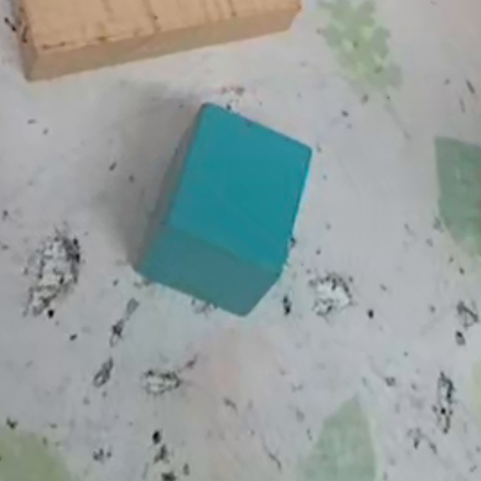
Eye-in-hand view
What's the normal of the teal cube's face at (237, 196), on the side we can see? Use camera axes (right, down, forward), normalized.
x=0.29, y=-0.32, z=-0.90

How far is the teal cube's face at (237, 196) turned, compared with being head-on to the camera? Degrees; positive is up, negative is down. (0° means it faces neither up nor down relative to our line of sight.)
21

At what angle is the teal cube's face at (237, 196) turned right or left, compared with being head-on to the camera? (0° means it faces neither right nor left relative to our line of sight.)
18 degrees right

